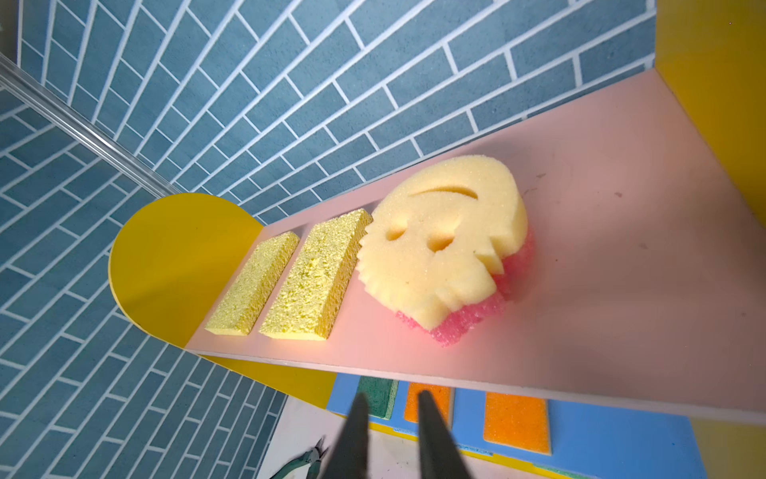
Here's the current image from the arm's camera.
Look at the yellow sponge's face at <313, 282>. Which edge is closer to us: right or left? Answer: the right edge
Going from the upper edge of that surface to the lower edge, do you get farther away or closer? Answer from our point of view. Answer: closer
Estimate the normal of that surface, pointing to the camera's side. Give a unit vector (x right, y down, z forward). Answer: (-0.55, -0.62, -0.56)
